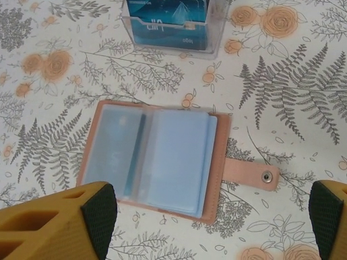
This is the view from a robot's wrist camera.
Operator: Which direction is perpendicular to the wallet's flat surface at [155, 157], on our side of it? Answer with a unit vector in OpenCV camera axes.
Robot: x=-0.40, y=-0.17, z=-0.90
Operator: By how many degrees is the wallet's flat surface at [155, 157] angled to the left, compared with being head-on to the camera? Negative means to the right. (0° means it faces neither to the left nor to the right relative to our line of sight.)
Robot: 27
